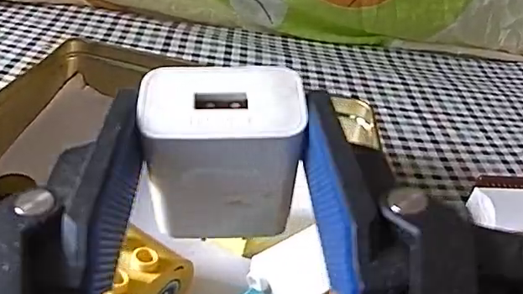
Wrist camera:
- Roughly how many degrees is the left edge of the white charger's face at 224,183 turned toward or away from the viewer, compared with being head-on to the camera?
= 3° toward
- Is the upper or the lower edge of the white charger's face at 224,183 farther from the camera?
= lower
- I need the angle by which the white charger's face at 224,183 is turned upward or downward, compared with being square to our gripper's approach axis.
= 18° down
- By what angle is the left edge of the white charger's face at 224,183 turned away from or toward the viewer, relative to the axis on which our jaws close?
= 1° toward
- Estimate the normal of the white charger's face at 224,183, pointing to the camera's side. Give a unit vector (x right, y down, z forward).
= x=0.08, y=0.80, z=-0.60
